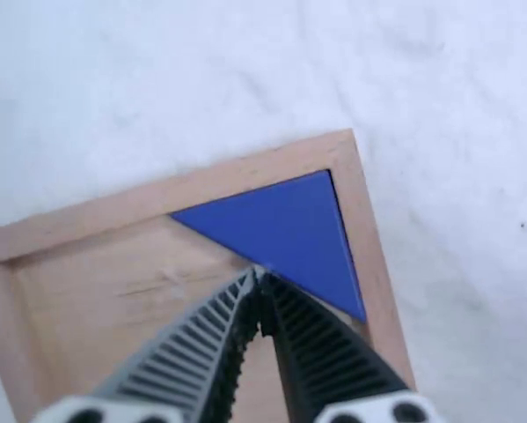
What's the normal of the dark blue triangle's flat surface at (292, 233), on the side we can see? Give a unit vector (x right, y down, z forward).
x=-0.02, y=0.10, z=-0.99
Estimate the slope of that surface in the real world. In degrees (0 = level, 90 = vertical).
2°
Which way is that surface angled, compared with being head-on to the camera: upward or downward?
downward
